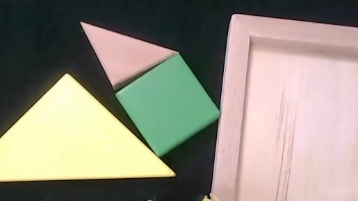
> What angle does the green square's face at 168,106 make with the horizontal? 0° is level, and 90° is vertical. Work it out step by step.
Normal (right, down, forward): (0.01, -0.32, -0.95)
Up: (0.00, -0.32, -0.95)
Result: 1 degree
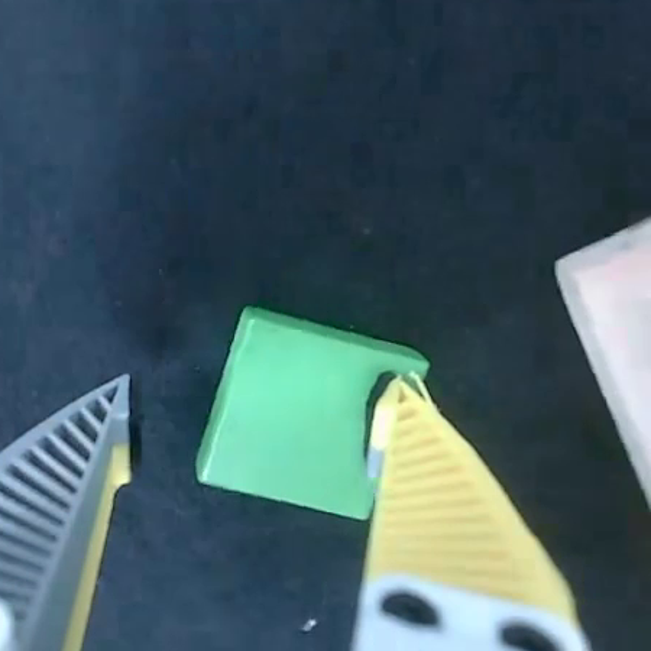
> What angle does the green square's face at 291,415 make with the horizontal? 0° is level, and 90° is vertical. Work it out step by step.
Normal (right, down, forward): (0.14, 0.25, -0.96)
Up: (0.09, 0.32, -0.94)
Result: 5 degrees
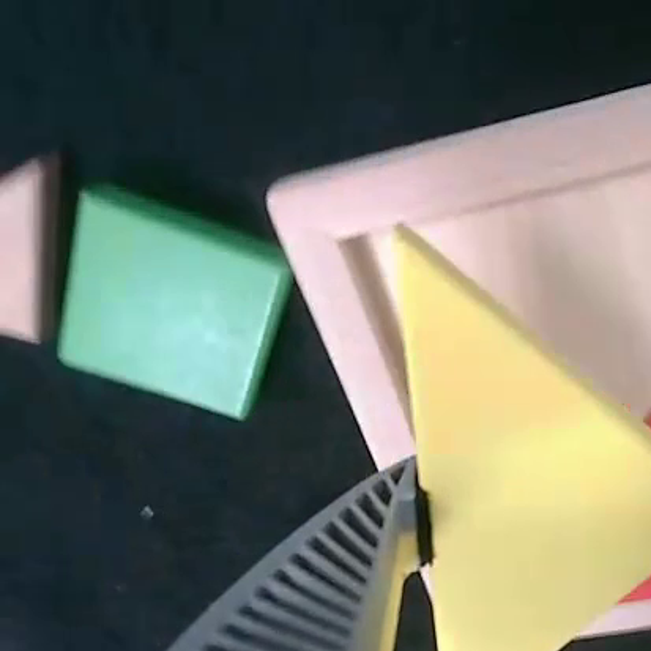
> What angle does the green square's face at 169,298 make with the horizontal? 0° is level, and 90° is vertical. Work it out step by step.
Normal (right, down, forward): (-0.18, 0.40, -0.90)
Up: (-0.19, 0.43, -0.88)
Result: 2 degrees
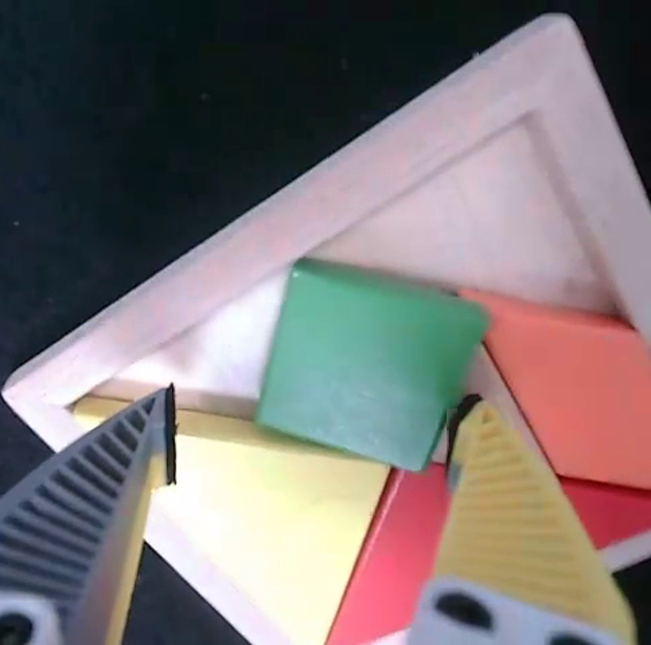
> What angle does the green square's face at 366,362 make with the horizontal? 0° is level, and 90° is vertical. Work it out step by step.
Normal (right, down, forward): (0.05, 0.42, -0.91)
Up: (0.15, 0.41, -0.90)
Result: 6 degrees
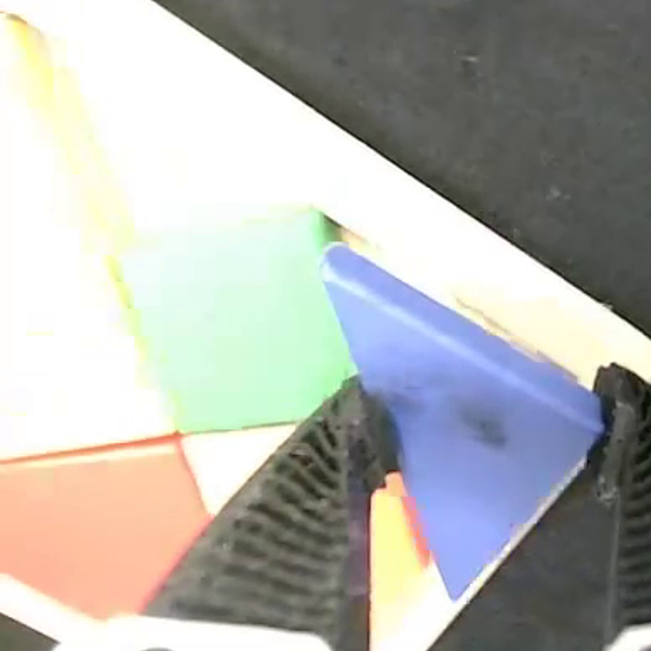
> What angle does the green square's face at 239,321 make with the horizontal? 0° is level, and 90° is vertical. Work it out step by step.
Normal (right, down, forward): (-0.27, 0.40, -0.88)
Up: (-0.25, 0.39, -0.89)
Result: 1 degree
